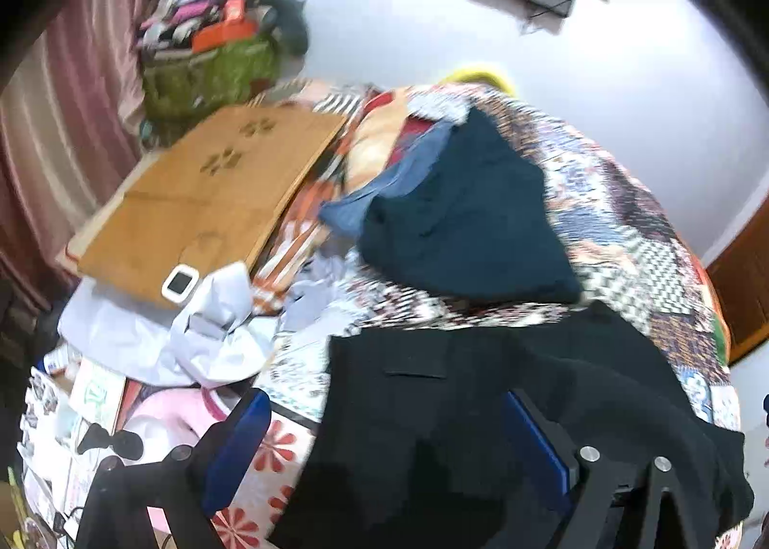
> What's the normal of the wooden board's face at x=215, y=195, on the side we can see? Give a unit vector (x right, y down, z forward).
x=0.17, y=-0.58, z=-0.80
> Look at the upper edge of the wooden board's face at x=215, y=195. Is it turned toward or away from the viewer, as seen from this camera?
Away from the viewer.
